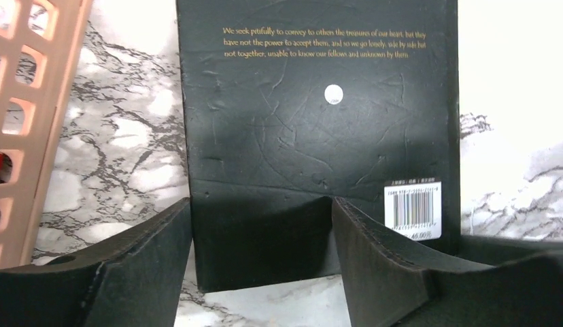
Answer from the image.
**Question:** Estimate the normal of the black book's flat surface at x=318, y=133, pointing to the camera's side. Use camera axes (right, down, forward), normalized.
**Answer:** (0.19, 0.02, -0.98)

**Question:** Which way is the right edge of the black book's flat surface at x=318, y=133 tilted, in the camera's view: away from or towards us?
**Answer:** away from us

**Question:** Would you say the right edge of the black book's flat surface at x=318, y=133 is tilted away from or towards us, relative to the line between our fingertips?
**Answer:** away from us

